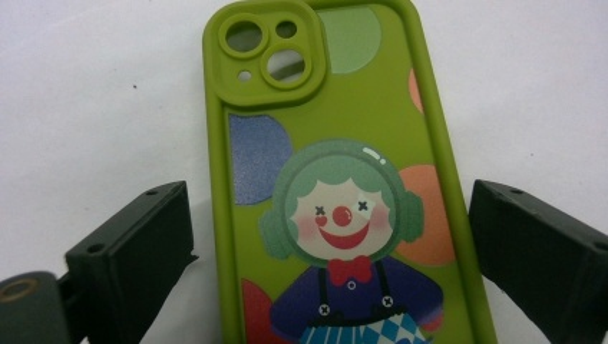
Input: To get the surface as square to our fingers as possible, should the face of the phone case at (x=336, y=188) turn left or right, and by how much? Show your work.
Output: Normal (right, down, forward): (0.00, -0.20, -0.98)
Fingers: (0.00, -0.30, 0.95)
Result: 0°
